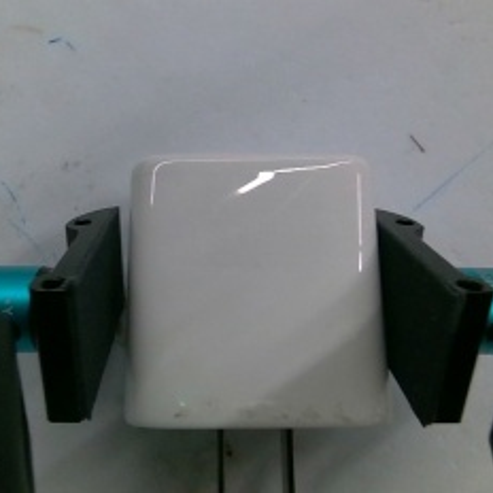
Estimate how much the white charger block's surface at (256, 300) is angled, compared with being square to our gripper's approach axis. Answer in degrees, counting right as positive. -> 0
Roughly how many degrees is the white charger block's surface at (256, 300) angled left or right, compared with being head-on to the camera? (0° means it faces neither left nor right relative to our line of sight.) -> right by 7 degrees
